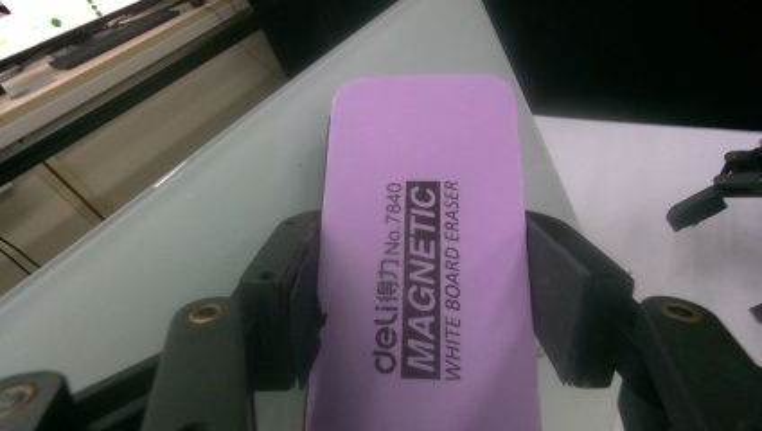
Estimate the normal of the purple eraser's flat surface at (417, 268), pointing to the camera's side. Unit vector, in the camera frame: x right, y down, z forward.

[0.02, -0.25, -0.97]

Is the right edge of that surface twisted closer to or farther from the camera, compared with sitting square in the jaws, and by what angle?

farther from the camera by 1°

